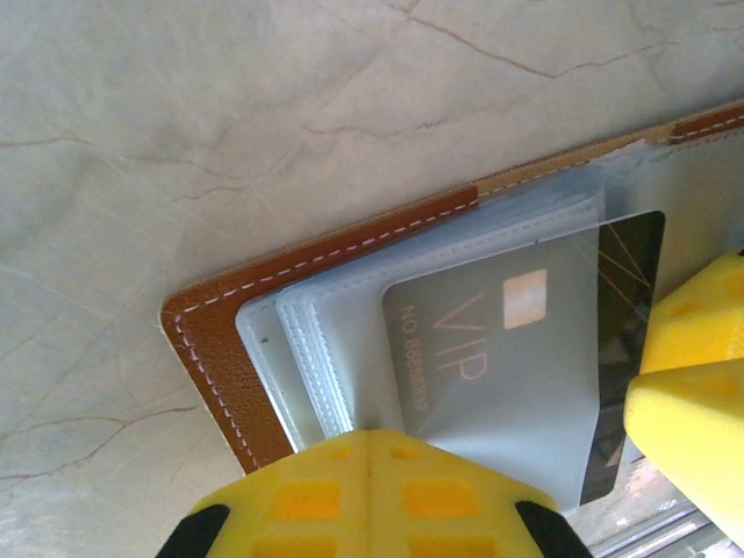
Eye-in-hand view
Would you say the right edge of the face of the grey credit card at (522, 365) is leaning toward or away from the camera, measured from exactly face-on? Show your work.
Normal (right, down, forward): [0.33, 0.42, -0.85]
Result: away

